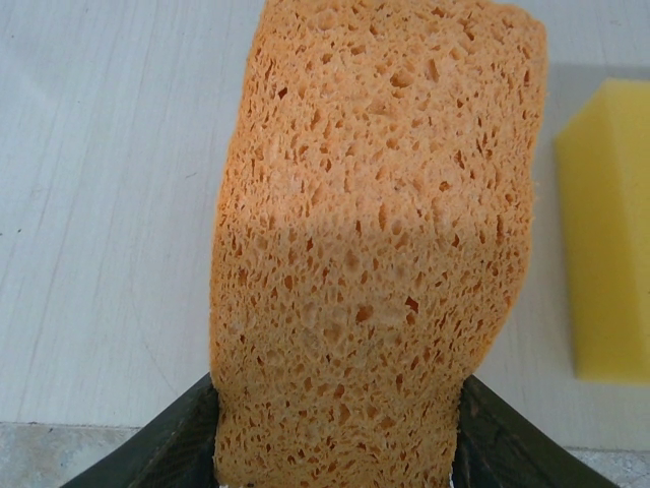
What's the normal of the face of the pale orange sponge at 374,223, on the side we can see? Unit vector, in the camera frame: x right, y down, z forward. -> x=-0.03, y=0.00, z=-1.00
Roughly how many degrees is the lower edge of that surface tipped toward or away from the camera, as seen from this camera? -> Toward the camera by 3 degrees.
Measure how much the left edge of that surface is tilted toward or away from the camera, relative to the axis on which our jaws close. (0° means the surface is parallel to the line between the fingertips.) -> 0 degrees.
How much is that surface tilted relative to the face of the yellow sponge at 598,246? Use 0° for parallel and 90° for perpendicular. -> 89 degrees.
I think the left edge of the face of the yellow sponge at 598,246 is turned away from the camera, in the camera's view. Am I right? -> Yes.
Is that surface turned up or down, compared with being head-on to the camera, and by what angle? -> Up by 7 degrees.
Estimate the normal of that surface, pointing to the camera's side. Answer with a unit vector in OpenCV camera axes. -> x=-1.00, y=-0.07, z=0.01
